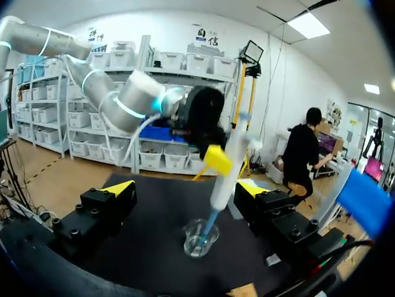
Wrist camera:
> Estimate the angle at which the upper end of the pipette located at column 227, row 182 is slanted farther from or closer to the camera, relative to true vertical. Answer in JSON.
{"direction": "none", "degrees": 0}
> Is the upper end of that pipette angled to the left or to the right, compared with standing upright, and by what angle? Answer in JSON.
{"direction": "right", "degrees": 2}
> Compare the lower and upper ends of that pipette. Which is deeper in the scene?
the lower end
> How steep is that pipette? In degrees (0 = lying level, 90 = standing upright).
88°
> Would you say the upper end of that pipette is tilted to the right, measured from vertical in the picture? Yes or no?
yes
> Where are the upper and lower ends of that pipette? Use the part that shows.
column 246, row 114 and column 198, row 246
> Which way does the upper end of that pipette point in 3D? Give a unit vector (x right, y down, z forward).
x=0.17, y=-0.91, z=-0.38
